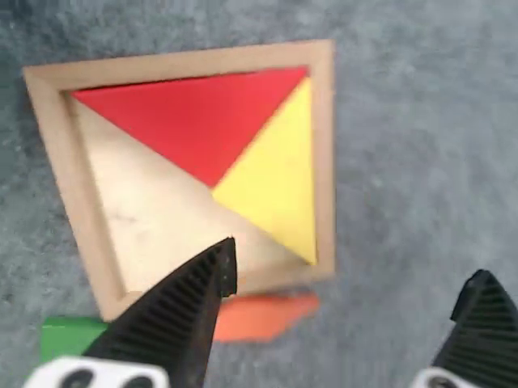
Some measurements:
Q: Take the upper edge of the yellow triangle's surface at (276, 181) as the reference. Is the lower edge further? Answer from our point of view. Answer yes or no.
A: Yes
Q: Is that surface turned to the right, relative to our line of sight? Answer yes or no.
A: Yes
